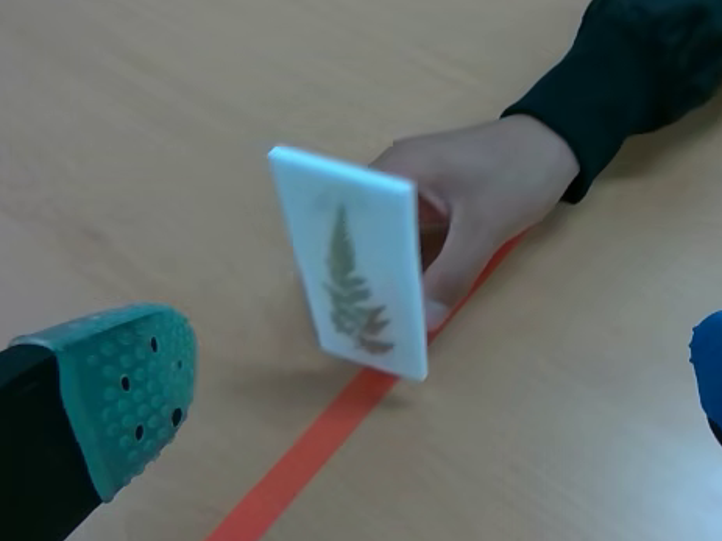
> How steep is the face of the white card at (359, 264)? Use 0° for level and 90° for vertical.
74 deg
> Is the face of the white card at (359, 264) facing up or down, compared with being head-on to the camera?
Down
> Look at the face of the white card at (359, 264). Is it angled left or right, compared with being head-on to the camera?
Left
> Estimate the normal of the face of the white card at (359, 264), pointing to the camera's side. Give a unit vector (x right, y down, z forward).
[-0.46, 0.60, -0.66]
